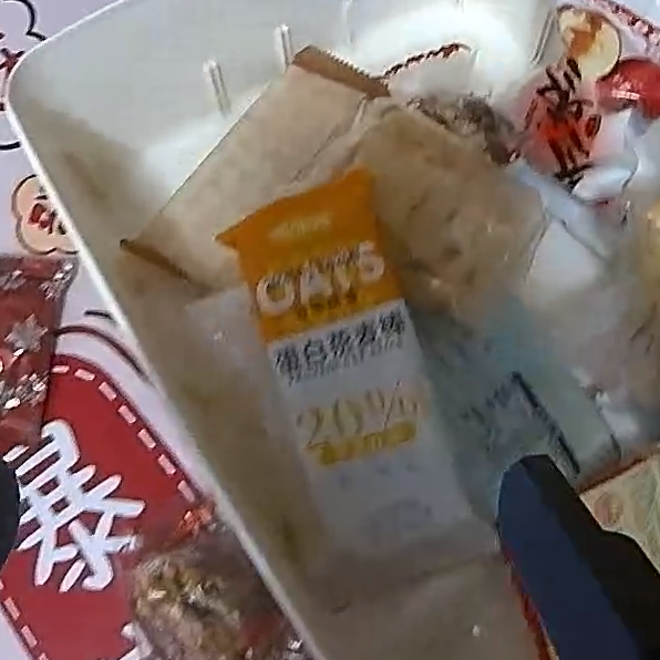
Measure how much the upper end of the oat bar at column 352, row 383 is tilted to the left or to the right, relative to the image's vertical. to the left by 16°
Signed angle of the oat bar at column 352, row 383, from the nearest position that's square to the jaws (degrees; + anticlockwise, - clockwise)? 17
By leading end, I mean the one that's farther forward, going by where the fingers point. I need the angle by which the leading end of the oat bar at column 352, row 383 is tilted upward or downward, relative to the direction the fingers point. upward by 60°
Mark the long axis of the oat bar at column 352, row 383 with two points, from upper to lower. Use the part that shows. column 292, row 185 and column 406, row 582
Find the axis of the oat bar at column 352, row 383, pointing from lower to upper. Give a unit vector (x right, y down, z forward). [-0.28, -0.95, 0.14]
